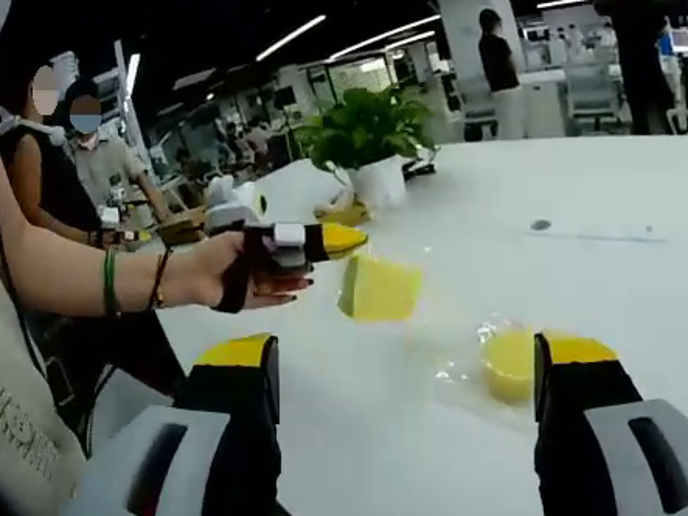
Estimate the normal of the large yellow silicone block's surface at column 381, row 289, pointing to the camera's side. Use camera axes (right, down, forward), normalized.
[0.21, 0.21, -0.95]
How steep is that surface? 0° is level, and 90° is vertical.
79°
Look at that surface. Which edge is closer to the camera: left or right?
The left edge
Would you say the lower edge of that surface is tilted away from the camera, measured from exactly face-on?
Yes
